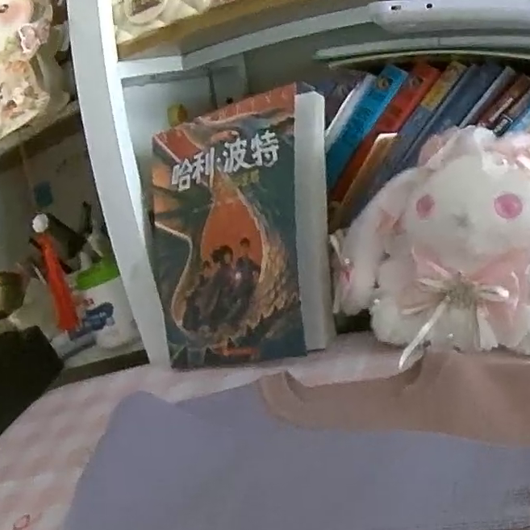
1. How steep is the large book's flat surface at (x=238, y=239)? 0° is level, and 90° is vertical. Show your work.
Normal (right, down, forward): x=-0.62, y=0.07, z=-0.78
Up: x=-0.23, y=-0.94, z=-0.26
Result: 74 deg.
